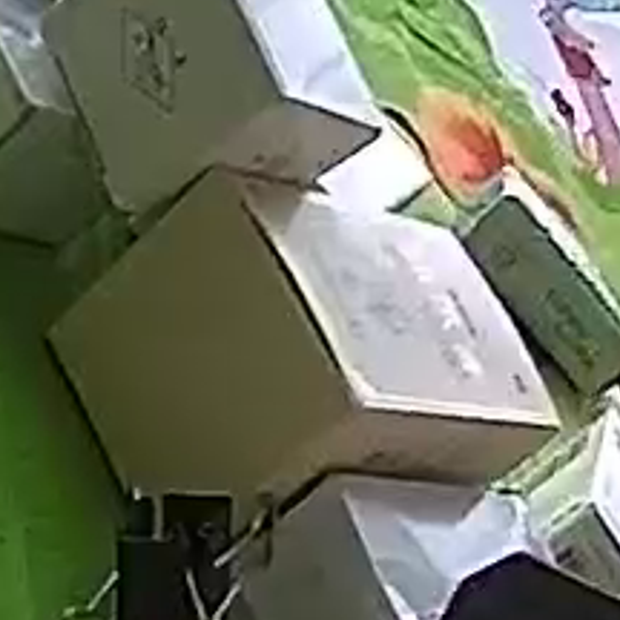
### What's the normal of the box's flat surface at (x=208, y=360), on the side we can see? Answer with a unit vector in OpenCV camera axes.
[-0.47, -0.05, -0.88]

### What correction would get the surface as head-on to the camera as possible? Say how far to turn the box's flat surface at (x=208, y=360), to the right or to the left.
Turn it right by 31 degrees

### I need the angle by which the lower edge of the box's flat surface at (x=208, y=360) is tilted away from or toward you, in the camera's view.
Toward by 2 degrees

